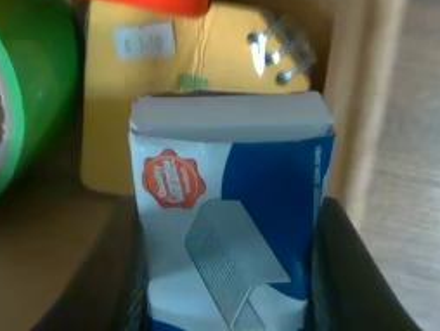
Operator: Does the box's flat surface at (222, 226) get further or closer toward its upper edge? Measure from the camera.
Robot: Closer
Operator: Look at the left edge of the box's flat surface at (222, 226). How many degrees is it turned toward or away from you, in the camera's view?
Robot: 5 degrees away
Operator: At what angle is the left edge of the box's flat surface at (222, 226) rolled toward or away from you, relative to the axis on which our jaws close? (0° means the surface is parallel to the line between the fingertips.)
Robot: 3 degrees away
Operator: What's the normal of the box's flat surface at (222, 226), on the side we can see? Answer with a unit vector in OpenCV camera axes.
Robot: x=-0.08, y=0.40, z=-0.91
